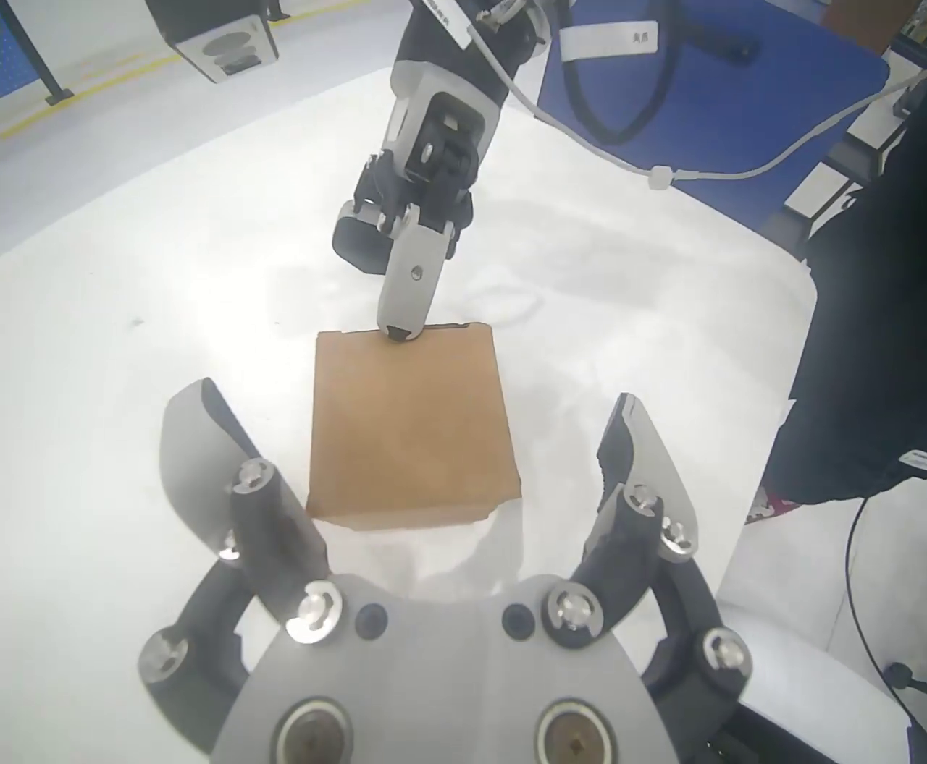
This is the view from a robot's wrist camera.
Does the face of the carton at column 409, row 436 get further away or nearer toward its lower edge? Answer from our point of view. Nearer
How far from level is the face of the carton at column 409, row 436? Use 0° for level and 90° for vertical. 2°
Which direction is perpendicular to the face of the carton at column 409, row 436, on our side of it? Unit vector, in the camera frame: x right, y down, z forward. x=0.09, y=-0.43, z=-0.90
